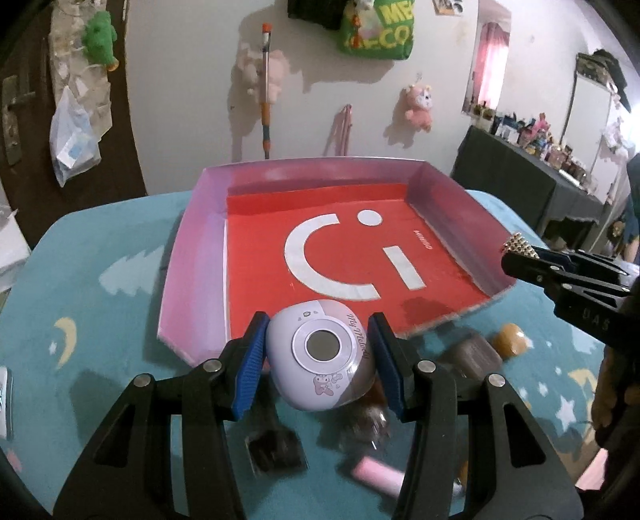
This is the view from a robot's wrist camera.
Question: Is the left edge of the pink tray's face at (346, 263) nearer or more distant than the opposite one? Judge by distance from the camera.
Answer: nearer

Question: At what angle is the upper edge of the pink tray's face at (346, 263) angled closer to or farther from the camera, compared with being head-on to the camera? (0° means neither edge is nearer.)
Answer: farther by 44°

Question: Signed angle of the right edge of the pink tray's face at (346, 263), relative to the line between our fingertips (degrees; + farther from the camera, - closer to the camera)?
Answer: 3

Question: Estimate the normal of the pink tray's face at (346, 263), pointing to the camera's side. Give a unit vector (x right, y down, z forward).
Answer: (0.07, -0.70, -0.71)

